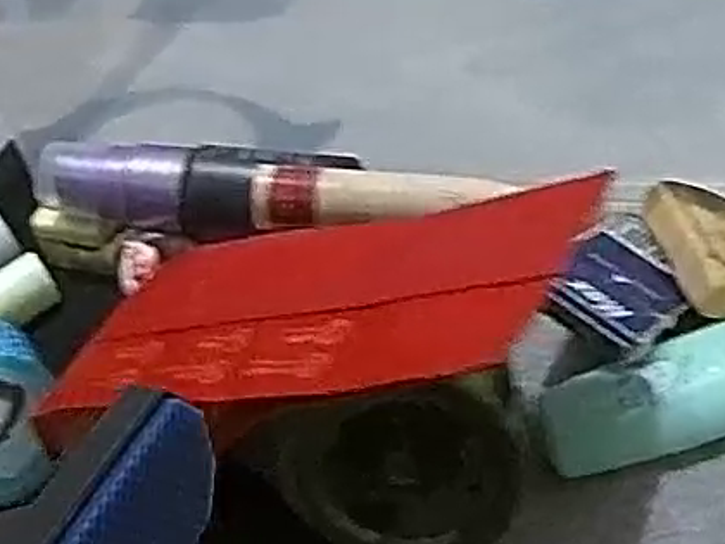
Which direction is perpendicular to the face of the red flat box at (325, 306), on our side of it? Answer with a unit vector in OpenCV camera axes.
[-0.48, -0.78, -0.40]
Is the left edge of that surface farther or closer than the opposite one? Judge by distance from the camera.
Farther
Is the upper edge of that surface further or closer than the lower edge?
Further
